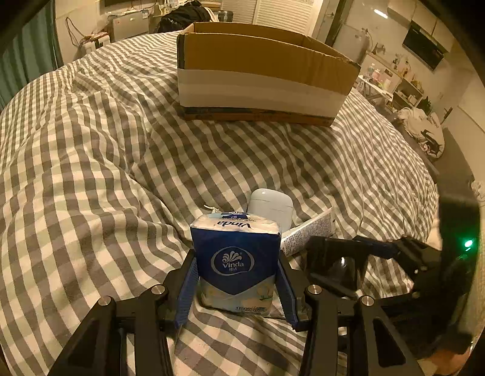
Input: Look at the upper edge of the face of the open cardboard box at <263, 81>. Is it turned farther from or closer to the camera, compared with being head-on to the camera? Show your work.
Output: Normal (right, down, forward): [0.13, 0.84, -0.53]
Result: Closer.
